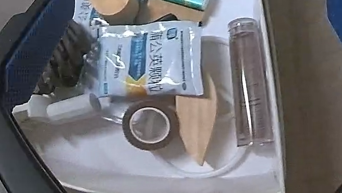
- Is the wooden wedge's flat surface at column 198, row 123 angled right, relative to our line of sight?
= No
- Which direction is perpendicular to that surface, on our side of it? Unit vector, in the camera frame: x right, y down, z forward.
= [-0.24, -0.06, -0.97]
